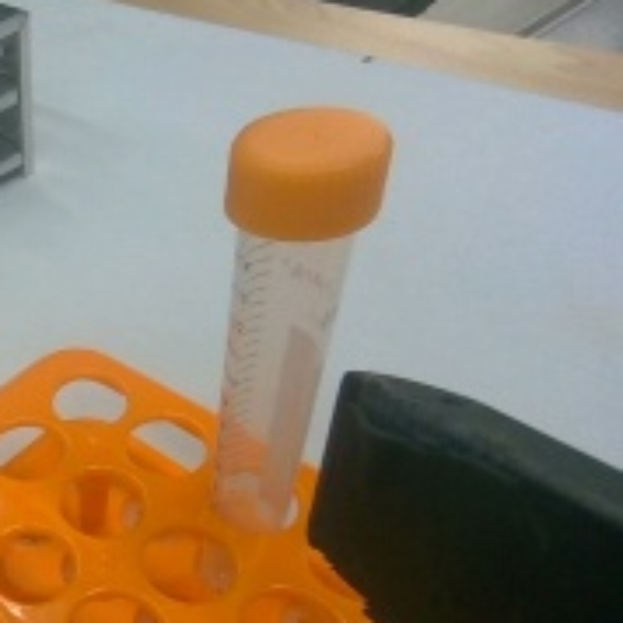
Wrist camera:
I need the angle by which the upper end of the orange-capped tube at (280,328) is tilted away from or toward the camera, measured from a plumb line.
1 degree toward.
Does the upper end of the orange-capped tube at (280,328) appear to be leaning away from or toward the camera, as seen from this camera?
Toward.
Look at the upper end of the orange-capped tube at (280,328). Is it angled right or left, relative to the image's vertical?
Right.
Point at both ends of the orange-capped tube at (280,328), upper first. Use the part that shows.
(317,111) and (245,529)
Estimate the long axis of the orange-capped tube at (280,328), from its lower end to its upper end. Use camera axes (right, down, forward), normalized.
[0.12, -0.76, -0.64]
